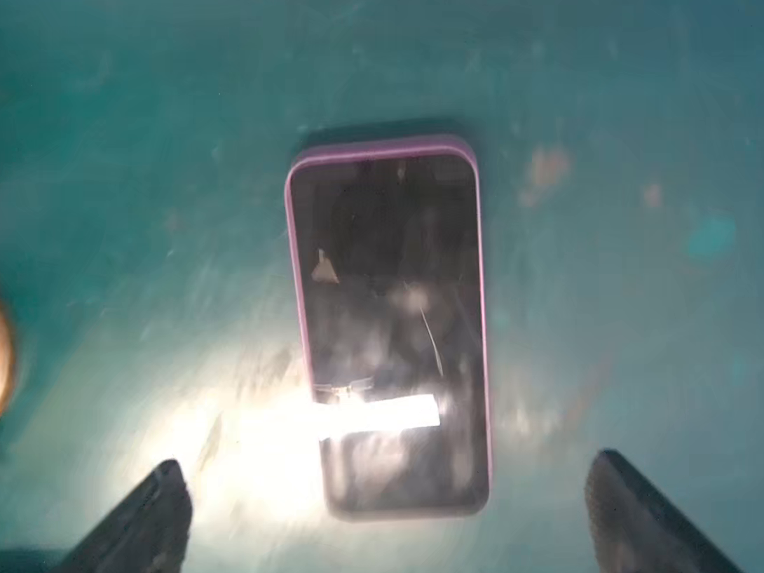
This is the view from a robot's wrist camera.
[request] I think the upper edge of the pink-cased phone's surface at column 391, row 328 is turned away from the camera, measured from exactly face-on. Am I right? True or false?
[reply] false
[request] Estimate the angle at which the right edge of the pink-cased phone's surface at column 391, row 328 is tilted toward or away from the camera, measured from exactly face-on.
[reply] 0 degrees
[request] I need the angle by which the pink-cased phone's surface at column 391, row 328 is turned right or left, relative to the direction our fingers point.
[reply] 3 degrees left
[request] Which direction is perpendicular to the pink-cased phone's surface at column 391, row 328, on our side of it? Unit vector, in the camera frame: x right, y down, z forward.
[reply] x=-0.02, y=0.34, z=-0.94
